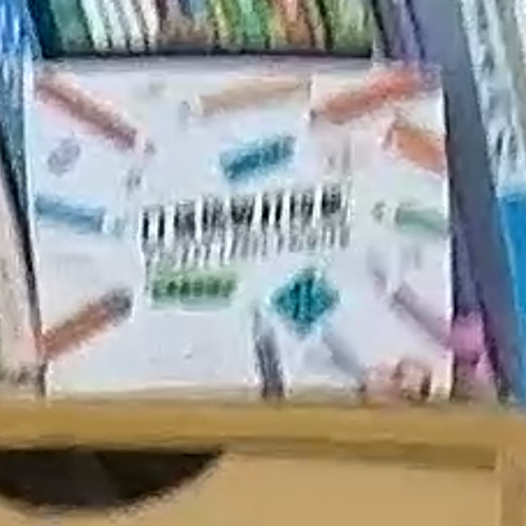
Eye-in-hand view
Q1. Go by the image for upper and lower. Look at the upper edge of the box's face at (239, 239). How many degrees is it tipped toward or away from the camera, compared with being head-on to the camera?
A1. 0 degrees

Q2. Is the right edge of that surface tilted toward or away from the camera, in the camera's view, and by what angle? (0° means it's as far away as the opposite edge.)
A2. 7 degrees away

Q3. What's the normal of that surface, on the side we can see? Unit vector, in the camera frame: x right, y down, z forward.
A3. x=0.14, y=0.01, z=-0.99

